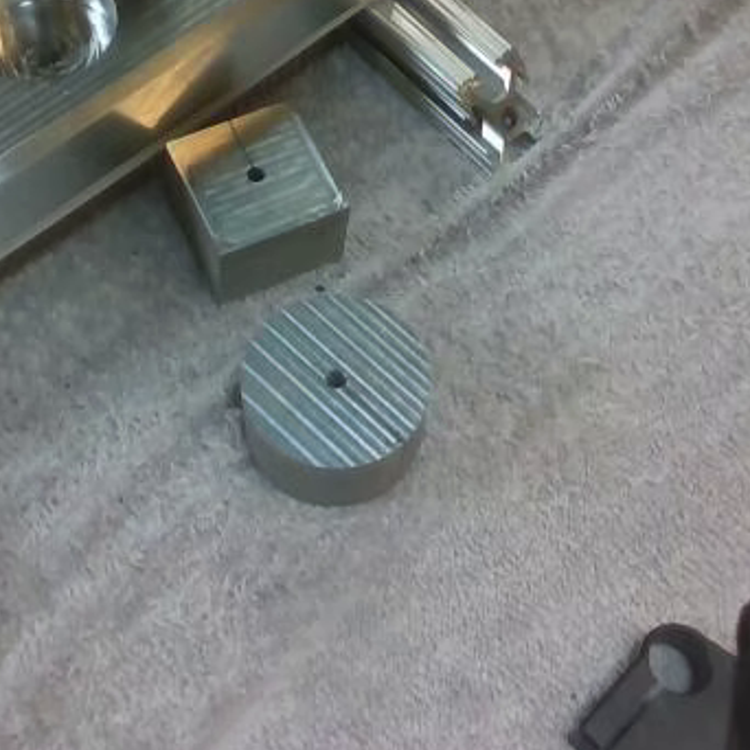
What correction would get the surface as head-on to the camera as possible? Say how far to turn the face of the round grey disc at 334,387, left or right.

Turn it left by 2°.

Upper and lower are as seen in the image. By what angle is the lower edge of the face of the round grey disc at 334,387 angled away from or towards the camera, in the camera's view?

Towards by 23°.

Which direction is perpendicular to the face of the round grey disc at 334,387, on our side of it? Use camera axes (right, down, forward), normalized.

x=0.06, y=-0.39, z=-0.92

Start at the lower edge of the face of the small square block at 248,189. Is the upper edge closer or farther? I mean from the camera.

Farther.

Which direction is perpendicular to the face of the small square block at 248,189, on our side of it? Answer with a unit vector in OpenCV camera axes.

x=0.06, y=-0.40, z=-0.91

